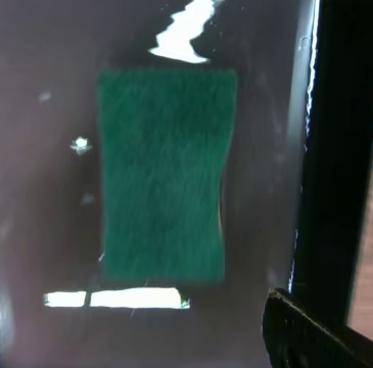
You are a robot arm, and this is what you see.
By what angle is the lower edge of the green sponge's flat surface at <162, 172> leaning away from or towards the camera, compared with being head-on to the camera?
away by 14°
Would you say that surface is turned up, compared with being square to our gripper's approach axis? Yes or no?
yes
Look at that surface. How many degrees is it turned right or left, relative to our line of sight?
right by 4°
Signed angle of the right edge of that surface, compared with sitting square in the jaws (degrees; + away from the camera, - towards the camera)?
-3
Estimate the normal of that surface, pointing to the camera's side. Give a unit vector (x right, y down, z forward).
[0.13, 0.27, -0.95]
